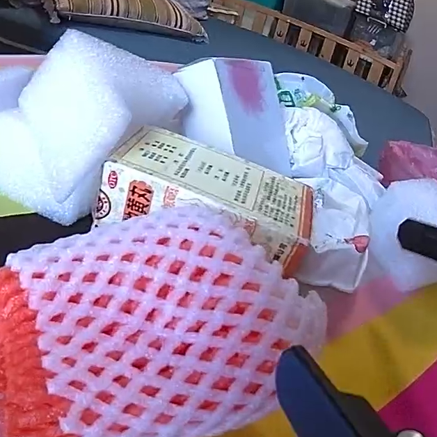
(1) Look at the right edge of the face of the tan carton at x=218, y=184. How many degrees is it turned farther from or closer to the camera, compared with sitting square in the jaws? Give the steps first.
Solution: Normal (right, down, forward): (0.30, -0.77, -0.56)
Line between the fingertips: (0.96, 0.01, 0.28)
Result: 7° farther
